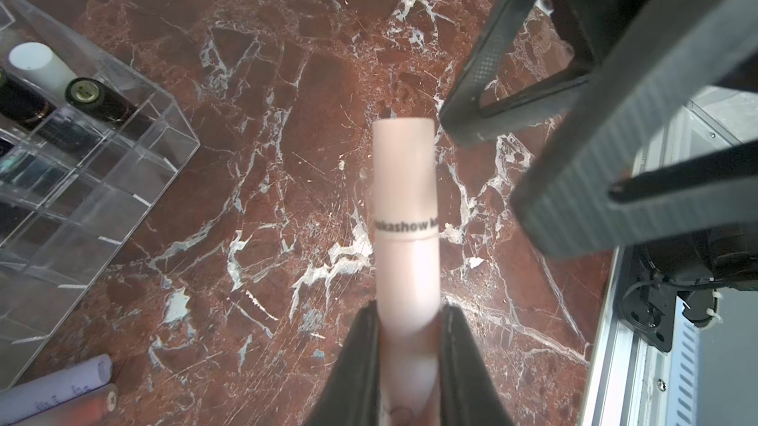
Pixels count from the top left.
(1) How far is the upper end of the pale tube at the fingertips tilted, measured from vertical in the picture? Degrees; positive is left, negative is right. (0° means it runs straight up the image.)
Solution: 2
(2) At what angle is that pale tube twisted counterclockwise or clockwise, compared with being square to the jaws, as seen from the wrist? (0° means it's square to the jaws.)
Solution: Counterclockwise by 2 degrees.
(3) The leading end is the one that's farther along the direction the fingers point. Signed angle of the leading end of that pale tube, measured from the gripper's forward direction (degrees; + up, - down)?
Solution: 59
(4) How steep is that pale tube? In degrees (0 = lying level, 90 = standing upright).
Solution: 19 degrees.
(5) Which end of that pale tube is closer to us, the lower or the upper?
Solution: Upper.
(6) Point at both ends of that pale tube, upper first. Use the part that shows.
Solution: column 402, row 118 and column 412, row 425
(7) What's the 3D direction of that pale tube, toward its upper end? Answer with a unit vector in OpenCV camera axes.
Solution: (-0.04, -0.99, -0.12)
